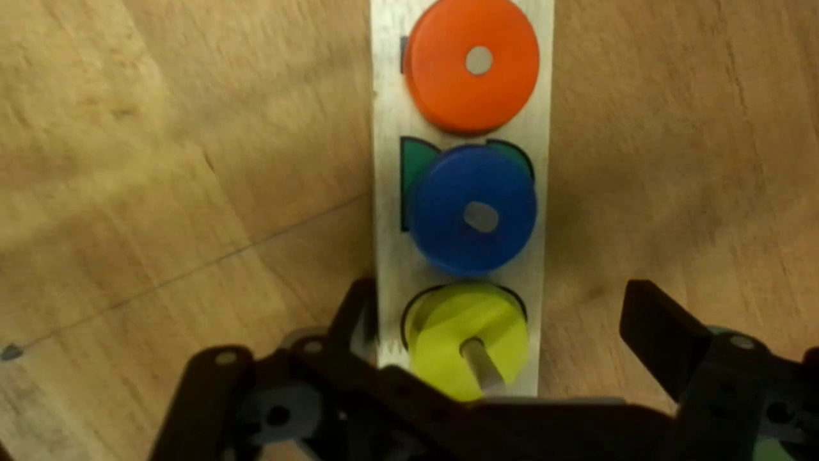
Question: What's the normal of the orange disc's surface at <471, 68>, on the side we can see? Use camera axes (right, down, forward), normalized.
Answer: (0.15, 0.23, -0.96)

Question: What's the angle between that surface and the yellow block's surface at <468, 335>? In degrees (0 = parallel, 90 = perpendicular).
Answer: 4°.

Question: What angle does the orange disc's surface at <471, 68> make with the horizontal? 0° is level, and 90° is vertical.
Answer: 2°.

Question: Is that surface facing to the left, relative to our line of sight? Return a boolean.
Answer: False

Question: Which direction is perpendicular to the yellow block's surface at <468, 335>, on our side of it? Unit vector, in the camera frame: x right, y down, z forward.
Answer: (0.16, 0.16, -0.97)

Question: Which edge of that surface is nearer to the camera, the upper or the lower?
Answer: Upper.

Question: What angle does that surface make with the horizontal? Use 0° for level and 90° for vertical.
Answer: 2°.

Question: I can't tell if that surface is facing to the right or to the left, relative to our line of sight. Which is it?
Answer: Right.

